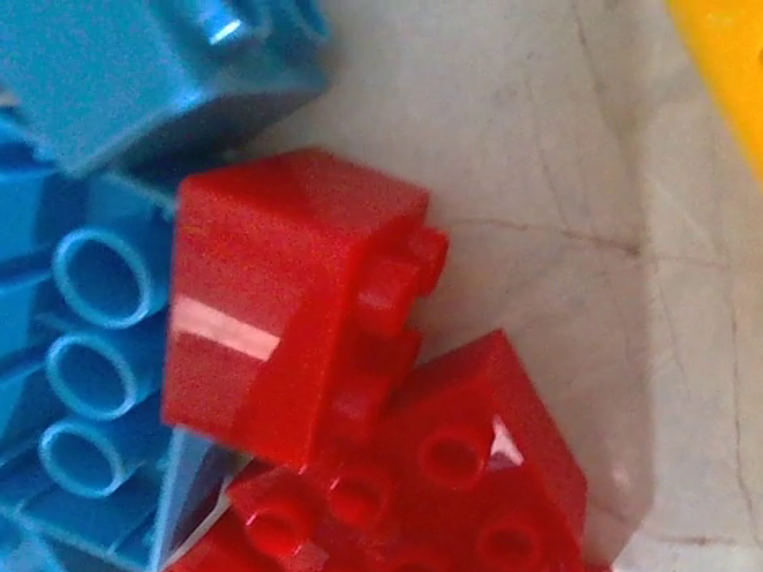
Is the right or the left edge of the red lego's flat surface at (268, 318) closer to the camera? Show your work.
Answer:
Normal (right, down, forward): x=-0.29, y=0.30, z=-0.91
Result: right
